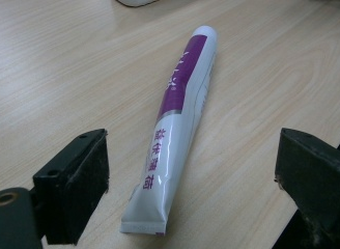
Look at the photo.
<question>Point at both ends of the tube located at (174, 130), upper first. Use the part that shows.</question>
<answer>(208, 26) and (140, 238)</answer>
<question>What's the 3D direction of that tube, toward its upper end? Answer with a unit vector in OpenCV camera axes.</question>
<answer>(0.26, -0.76, 0.59)</answer>
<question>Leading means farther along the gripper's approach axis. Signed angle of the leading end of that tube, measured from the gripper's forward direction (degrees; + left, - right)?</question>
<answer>-17</answer>
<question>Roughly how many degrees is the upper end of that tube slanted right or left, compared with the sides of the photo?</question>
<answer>18° right</answer>
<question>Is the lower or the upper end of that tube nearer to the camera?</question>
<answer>The lower end</answer>
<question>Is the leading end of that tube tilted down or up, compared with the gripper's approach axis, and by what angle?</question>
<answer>33° up</answer>
